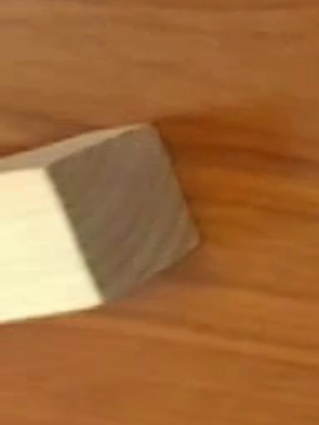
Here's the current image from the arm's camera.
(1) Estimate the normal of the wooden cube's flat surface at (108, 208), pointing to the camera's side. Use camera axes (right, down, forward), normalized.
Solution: x=0.77, y=-0.11, z=-0.64
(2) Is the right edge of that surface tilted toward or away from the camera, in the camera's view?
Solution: Away
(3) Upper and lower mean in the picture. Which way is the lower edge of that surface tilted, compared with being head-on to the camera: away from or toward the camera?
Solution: Toward
